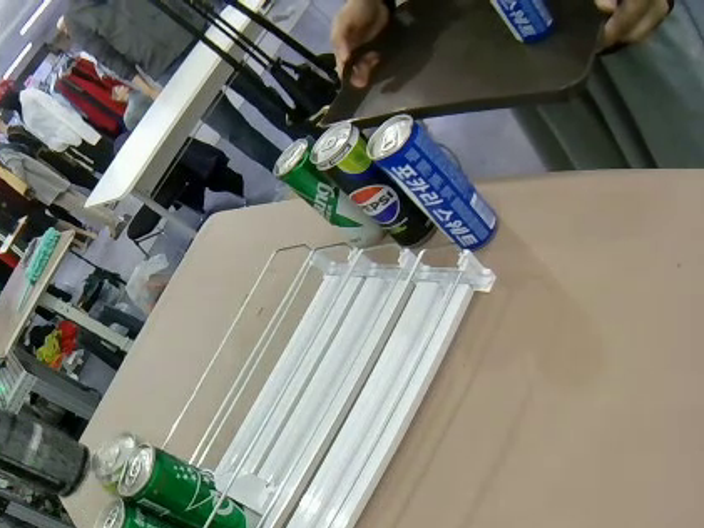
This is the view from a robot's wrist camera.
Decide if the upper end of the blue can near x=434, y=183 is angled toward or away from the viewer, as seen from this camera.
Toward the viewer.

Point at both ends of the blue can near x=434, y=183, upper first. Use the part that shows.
x=379, y=127 and x=487, y=242

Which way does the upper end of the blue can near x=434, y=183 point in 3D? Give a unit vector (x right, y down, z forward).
(-0.67, -0.59, -0.45)

